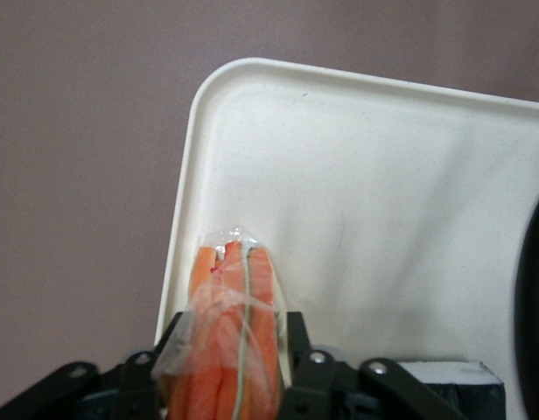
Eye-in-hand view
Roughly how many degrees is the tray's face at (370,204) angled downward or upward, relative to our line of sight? Down by 2°
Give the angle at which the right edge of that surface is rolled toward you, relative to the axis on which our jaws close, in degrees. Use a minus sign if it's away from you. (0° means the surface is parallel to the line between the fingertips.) 3
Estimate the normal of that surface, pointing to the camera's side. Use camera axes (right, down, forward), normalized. x=-0.04, y=0.06, z=-1.00
